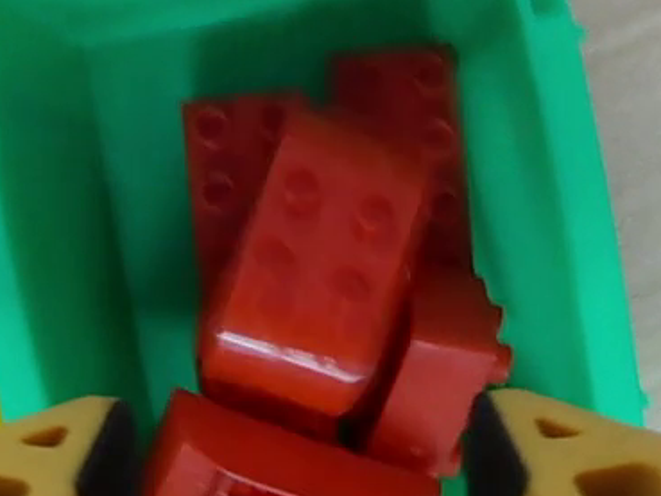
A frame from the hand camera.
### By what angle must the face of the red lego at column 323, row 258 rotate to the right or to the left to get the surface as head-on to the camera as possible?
Turn it left by 12 deg.

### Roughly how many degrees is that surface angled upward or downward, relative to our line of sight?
Up by 10 deg.

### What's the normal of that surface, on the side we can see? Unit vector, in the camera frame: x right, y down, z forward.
[0.22, -0.18, -0.96]

